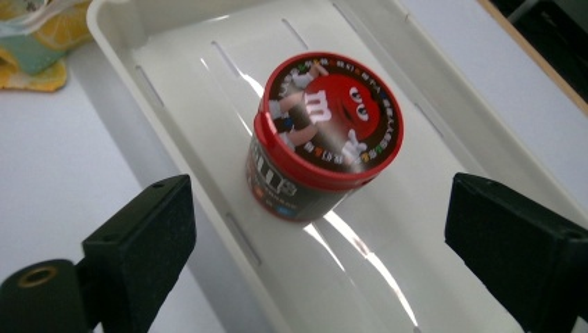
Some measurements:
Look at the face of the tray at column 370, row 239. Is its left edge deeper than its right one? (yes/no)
No
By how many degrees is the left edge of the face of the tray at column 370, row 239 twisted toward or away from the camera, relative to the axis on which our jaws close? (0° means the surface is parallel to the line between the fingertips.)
13° toward
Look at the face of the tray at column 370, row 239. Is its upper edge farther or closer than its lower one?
Farther
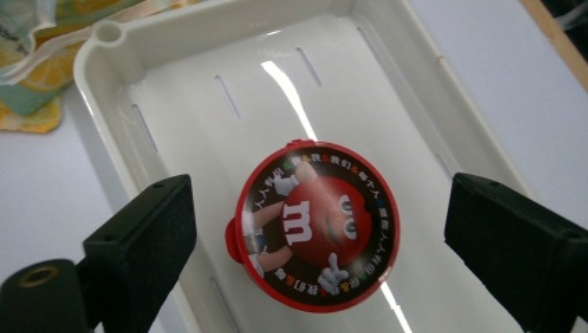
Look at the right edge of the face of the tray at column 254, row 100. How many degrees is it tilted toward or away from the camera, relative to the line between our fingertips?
10° away
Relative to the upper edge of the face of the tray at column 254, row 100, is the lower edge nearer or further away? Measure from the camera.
Nearer
